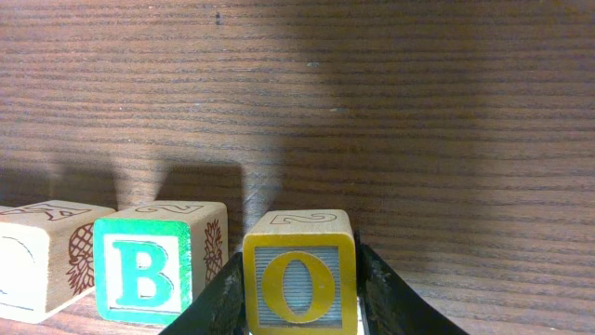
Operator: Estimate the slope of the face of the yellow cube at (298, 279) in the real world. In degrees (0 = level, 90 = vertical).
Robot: 5 deg
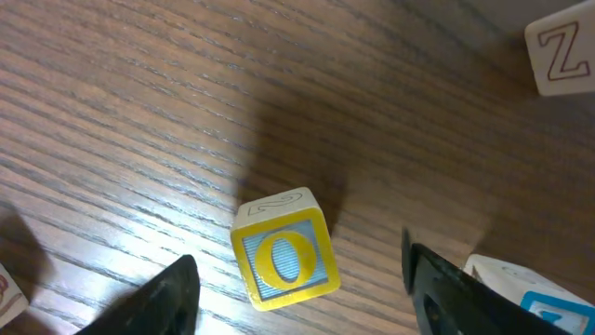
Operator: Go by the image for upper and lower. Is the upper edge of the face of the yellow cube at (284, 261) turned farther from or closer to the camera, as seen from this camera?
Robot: closer to the camera
